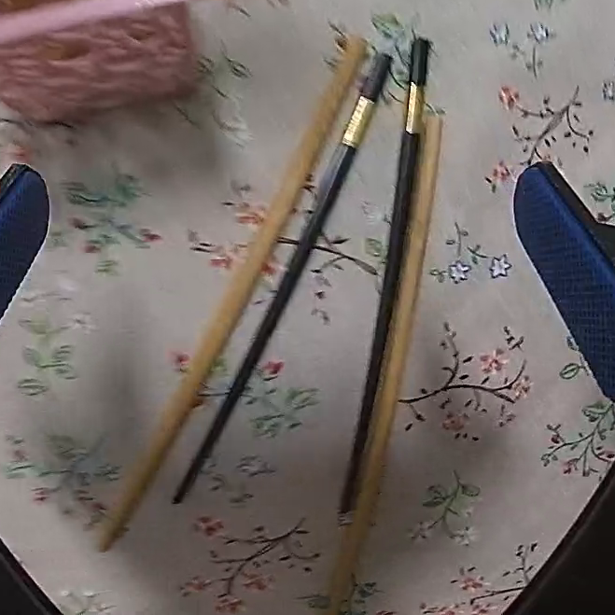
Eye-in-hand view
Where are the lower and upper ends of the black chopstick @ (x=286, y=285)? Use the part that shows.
(x=175, y=503) and (x=386, y=55)

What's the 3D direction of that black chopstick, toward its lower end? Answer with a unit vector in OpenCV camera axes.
x=-0.40, y=0.91, z=0.06

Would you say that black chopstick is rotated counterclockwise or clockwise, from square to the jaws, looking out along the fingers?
Clockwise.

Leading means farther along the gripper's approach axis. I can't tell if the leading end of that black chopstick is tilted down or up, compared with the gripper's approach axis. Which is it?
Up.

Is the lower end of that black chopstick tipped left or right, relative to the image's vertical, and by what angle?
Left by 25°.

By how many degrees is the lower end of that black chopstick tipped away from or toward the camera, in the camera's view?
Away from the camera by 3°.

